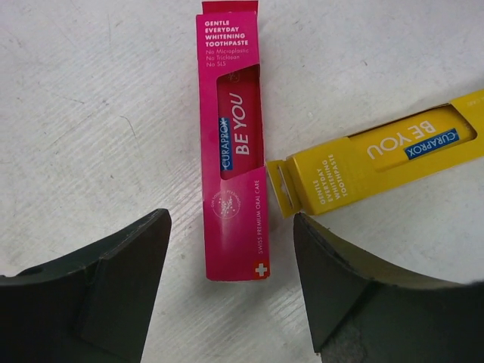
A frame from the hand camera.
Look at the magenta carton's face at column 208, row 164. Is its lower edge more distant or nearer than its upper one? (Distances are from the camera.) nearer
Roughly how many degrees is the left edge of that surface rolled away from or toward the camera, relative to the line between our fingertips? 2° away from the camera
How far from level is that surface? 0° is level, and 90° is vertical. 1°
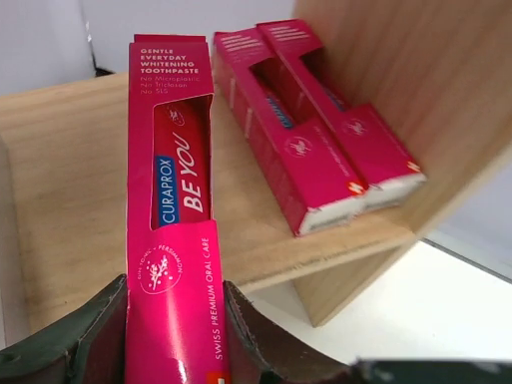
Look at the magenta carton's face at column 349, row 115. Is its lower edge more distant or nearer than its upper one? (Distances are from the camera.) nearer
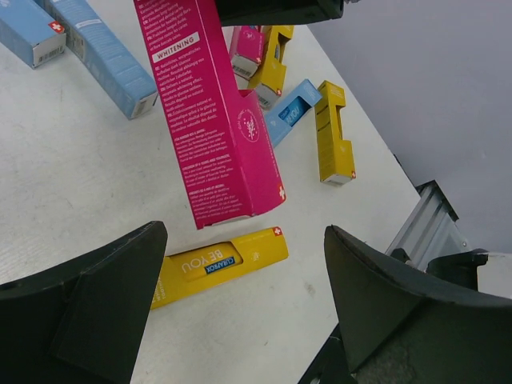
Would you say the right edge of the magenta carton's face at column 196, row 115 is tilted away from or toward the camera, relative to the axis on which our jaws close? toward the camera
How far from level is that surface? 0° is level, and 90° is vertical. 58°
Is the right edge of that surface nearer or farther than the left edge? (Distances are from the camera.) nearer
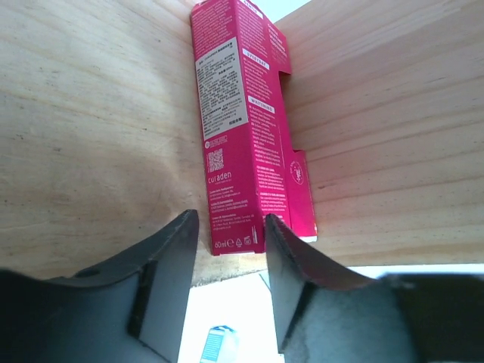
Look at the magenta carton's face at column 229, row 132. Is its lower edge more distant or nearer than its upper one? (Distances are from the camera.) nearer
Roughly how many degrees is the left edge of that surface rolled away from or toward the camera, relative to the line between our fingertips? 35° away from the camera
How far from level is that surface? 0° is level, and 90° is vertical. 87°
